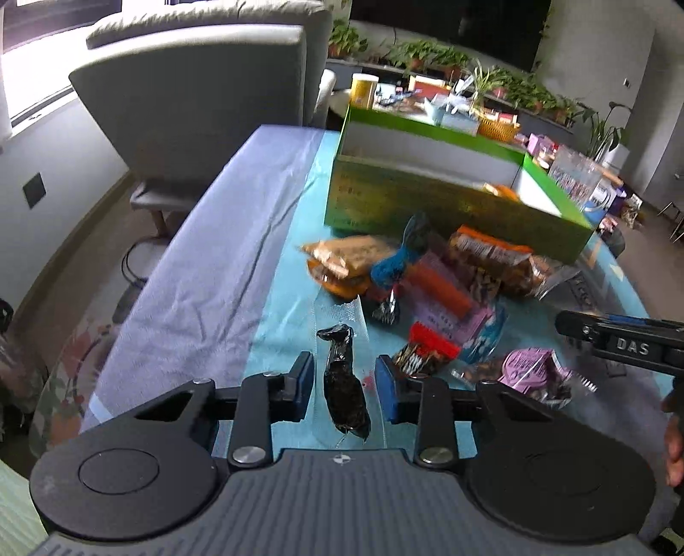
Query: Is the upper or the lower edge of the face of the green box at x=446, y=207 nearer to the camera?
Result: Upper
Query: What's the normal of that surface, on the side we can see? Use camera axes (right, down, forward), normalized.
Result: x=-0.09, y=0.68, z=-0.73
